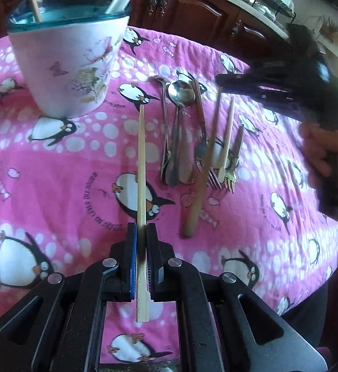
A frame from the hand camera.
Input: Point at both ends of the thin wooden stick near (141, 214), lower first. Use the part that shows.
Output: (141, 321) and (141, 105)
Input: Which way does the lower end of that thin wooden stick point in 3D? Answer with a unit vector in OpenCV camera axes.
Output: (0.08, 0.87, -0.48)
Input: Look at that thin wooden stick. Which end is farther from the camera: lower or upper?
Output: Upper.
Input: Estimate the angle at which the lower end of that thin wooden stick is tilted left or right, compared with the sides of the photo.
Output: 0 deg.
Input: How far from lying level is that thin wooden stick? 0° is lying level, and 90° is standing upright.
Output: 4 deg.
